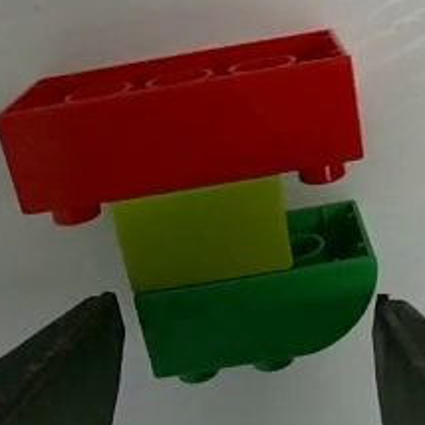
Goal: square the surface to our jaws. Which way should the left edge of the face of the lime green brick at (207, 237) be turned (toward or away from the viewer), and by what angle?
turn it away from the viewer by 2°

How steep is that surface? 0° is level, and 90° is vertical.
3°

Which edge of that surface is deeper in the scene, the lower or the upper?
lower

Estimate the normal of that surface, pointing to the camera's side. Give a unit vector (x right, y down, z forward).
(-0.03, 0.42, -0.91)

